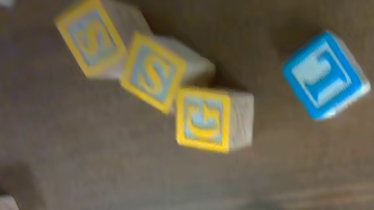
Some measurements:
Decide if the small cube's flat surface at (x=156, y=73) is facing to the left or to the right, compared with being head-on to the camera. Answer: Left.
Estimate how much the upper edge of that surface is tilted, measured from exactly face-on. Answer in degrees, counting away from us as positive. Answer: 0
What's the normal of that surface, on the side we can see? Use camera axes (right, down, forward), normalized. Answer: x=-0.51, y=0.06, z=-0.86
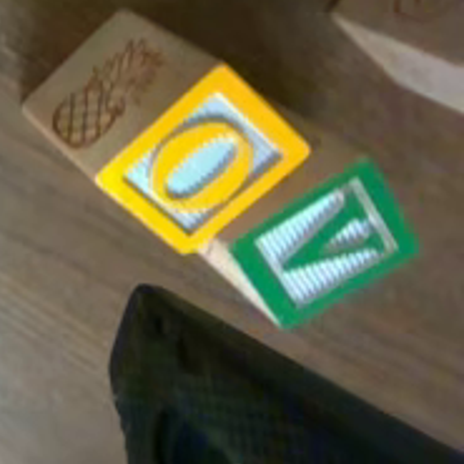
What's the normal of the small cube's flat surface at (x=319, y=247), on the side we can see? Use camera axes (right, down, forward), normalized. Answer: x=0.54, y=0.54, z=-0.65
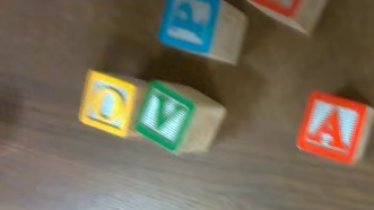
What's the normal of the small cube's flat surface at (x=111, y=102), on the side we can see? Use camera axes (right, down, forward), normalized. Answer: x=-0.57, y=-0.05, z=-0.82
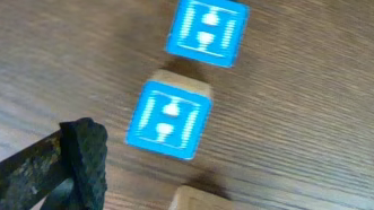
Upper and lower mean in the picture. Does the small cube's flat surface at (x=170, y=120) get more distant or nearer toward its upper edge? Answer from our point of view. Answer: Nearer.
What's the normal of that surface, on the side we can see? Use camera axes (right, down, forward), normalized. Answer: x=-0.08, y=0.22, z=-0.97
